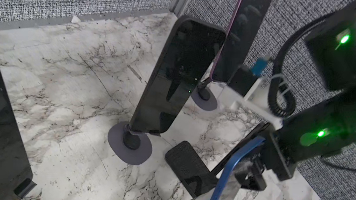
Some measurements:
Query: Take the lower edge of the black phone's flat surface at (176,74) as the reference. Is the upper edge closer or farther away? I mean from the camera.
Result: closer
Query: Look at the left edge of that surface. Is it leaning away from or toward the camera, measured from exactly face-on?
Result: toward
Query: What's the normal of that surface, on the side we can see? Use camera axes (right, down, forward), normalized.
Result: (0.43, 0.63, -0.65)
